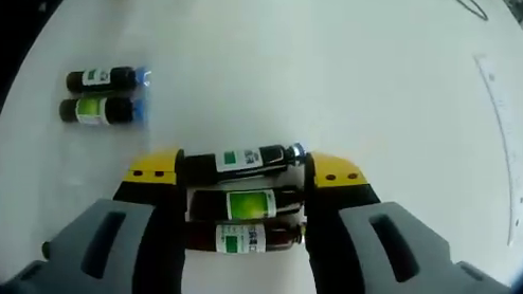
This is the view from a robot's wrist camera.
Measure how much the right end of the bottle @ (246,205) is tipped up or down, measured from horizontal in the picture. 3 degrees up
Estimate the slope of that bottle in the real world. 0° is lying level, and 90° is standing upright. 2 degrees
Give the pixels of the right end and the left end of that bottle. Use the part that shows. (303,198) and (189,205)
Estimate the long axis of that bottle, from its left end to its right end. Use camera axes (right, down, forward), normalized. [0.98, -0.05, 0.17]
